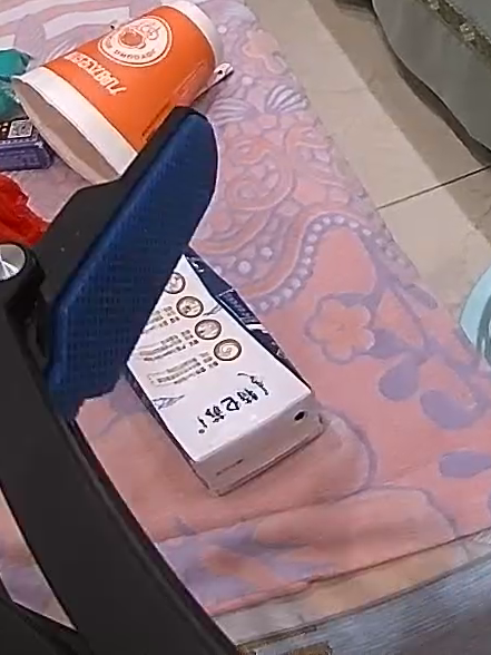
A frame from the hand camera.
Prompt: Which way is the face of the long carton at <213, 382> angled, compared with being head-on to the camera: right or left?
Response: Left.

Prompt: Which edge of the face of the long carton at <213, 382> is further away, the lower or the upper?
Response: The upper edge.

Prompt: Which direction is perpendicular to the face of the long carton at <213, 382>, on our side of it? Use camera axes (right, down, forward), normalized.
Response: [-0.16, -0.66, -0.74]

